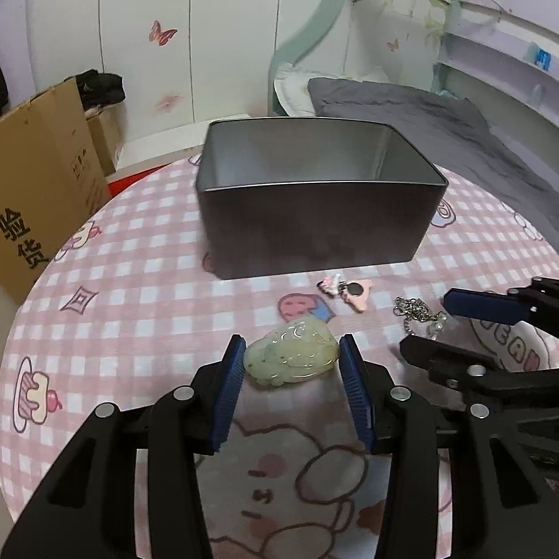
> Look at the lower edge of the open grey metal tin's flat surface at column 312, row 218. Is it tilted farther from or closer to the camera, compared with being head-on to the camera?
Farther from the camera
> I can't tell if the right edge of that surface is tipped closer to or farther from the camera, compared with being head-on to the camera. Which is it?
Farther from the camera
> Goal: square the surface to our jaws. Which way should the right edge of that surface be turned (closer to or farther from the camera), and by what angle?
Turn it closer to the camera by 9 degrees
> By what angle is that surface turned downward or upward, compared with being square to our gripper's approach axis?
Downward by 37 degrees
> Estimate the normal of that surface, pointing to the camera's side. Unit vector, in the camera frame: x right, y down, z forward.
(0.13, 0.80, -0.59)
